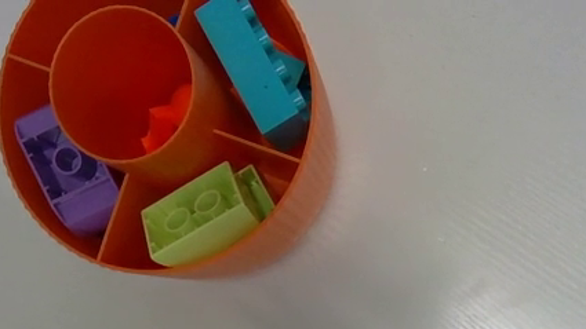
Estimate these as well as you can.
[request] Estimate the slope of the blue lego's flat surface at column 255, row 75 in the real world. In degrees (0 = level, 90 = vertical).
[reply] 6°
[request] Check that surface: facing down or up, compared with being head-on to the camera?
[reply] up
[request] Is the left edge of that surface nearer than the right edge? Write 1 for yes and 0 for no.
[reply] 0
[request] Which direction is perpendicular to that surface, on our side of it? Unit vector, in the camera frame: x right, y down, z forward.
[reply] [-0.14, -0.31, -0.94]
